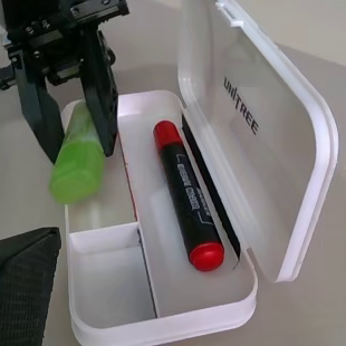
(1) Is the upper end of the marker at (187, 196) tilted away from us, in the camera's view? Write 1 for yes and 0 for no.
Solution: 1
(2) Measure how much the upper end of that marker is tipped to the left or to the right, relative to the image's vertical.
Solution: 18 deg to the left.
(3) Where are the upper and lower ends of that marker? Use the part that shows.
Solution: (162, 121) and (211, 270)
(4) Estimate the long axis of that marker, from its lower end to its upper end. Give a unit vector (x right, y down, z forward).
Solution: [-0.20, -0.63, 0.75]
